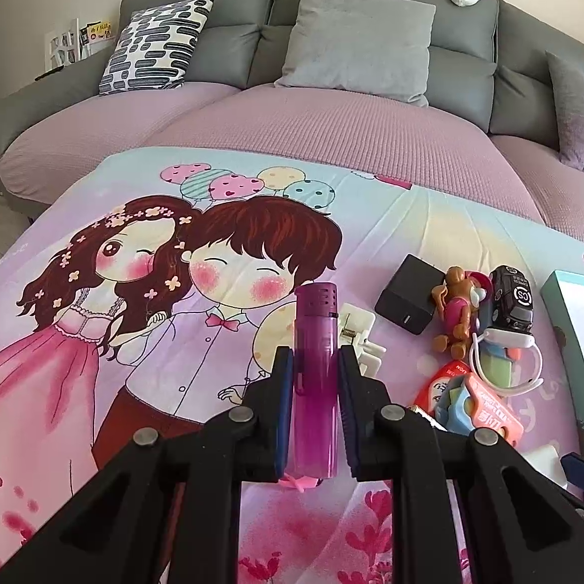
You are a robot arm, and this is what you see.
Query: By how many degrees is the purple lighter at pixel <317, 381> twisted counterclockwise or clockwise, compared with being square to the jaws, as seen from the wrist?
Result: Clockwise by 1 degree
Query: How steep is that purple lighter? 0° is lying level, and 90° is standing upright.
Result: 23 degrees
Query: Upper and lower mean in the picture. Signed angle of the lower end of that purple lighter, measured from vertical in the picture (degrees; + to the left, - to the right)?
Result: 1
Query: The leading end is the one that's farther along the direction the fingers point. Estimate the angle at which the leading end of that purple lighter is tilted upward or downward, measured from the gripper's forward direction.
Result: Upward by 56 degrees
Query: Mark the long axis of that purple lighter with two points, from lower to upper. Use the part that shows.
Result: <315, 478> and <318, 282>
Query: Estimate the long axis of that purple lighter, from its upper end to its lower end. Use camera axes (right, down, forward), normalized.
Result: (-0.03, 0.96, -0.27)
